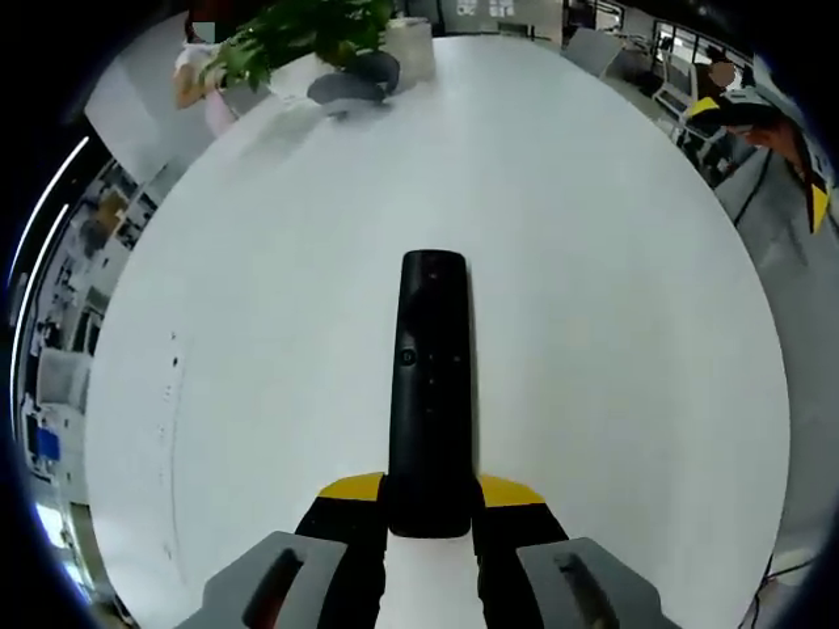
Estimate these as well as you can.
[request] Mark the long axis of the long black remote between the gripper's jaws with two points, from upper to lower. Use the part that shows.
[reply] 436,251 and 430,538
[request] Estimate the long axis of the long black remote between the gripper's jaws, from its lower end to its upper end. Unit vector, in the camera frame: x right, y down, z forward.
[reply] x=0.04, y=-0.89, z=0.46
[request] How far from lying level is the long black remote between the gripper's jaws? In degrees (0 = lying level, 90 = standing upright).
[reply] 2°
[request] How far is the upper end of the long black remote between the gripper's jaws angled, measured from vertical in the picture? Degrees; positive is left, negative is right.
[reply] -1
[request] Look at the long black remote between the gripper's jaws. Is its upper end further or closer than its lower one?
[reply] further
